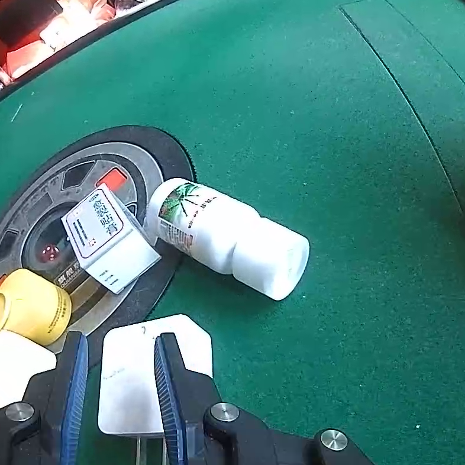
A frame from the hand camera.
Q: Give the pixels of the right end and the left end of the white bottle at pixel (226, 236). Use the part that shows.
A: (300, 277) and (150, 197)
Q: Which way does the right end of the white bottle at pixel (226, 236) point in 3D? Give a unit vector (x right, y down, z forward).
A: x=0.79, y=0.40, z=-0.47
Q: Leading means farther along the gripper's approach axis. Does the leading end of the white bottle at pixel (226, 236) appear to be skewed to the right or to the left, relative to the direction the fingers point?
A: To the left.
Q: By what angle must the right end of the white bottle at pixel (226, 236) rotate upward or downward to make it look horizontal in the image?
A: Turn it 28° upward.
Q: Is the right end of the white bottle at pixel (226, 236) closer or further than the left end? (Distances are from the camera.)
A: Closer.
